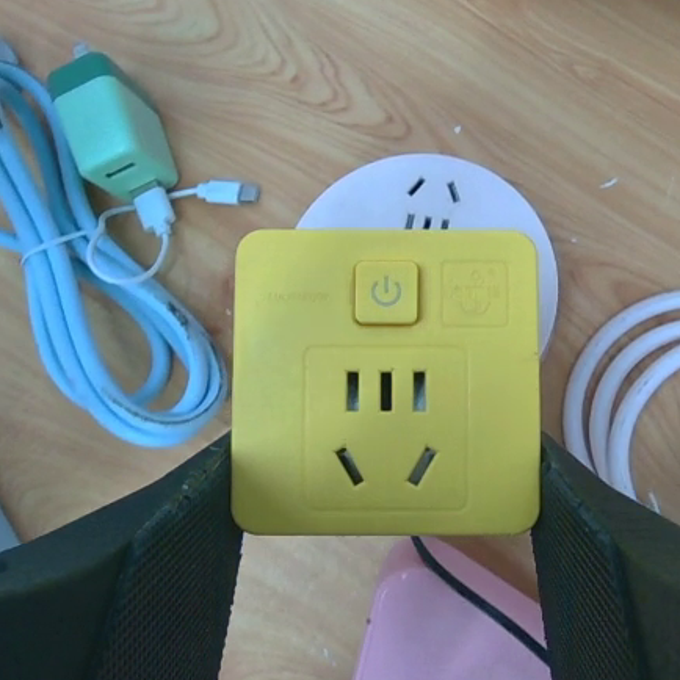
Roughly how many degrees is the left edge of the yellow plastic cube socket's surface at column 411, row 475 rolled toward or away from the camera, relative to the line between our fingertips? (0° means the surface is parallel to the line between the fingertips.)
0 deg

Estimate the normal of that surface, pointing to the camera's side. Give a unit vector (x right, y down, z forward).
x=-0.11, y=-0.06, z=-0.99

